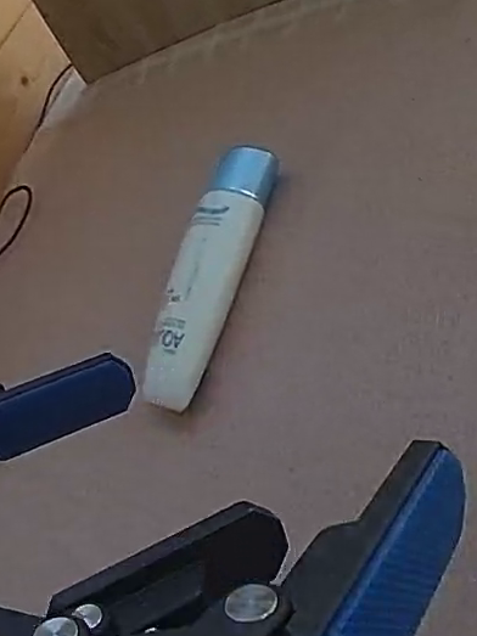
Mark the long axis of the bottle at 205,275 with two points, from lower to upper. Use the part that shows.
163,407 and 257,146

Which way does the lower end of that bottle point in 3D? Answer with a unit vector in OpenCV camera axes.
[-0.33, 0.92, -0.21]

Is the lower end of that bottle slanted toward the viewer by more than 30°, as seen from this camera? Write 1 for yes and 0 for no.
0

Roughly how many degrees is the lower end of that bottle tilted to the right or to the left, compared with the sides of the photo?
20° left.

